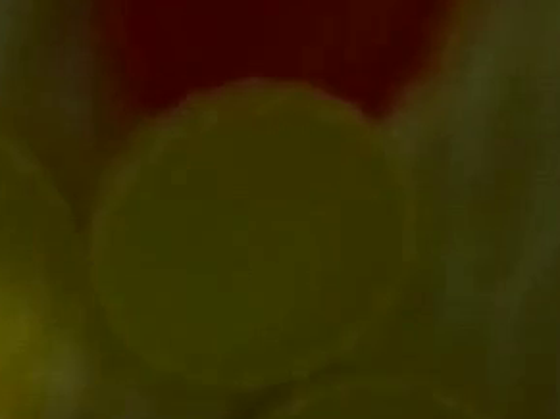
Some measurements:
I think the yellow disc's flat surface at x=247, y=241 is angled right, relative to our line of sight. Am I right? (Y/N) Y
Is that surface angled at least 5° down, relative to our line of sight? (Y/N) Y
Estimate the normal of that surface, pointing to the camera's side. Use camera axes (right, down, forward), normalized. x=0.21, y=0.30, z=-0.93
